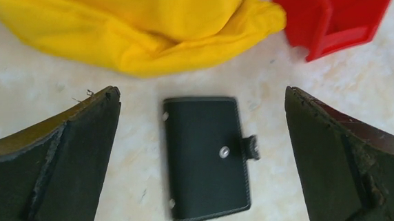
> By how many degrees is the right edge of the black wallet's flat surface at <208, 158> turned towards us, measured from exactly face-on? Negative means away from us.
-26
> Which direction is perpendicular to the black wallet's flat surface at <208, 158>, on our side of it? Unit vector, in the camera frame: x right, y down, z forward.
(0.40, -0.16, -0.90)
